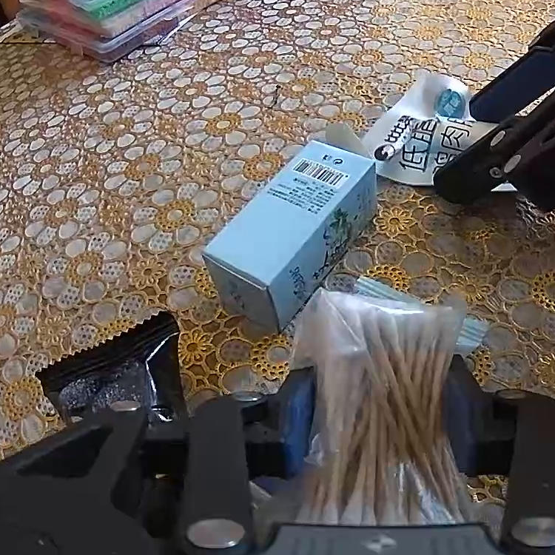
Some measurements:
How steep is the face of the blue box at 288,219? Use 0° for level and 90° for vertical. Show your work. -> Normal (right, down, forward): [-0.16, -0.59, -0.79]
Up: [-0.18, -0.60, -0.78]
Result: 1 degree.
